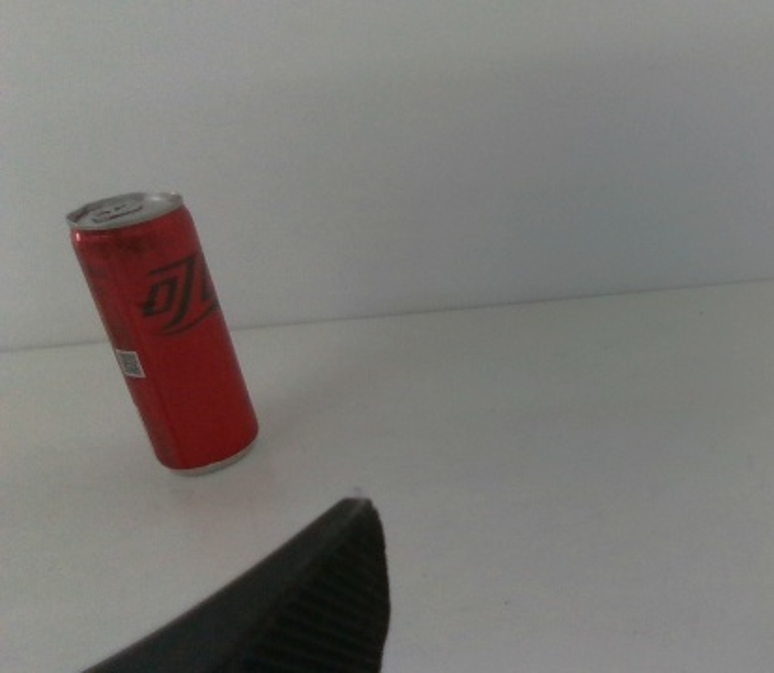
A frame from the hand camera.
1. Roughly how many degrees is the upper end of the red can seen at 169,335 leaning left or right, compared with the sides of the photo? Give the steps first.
Ends: upper 122,195; lower 213,469
Result: left by 18 degrees
